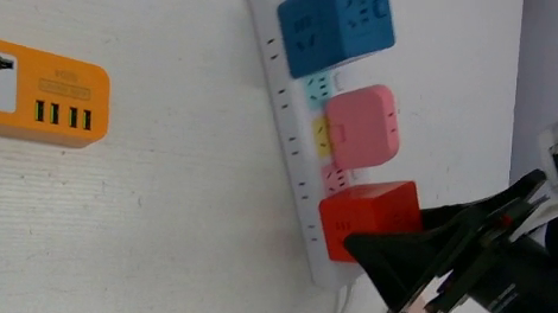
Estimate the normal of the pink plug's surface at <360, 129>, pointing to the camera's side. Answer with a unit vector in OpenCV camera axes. x=-0.61, y=0.19, z=-0.77
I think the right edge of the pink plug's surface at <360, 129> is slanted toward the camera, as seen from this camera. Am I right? yes
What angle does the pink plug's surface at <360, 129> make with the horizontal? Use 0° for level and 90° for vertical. 85 deg
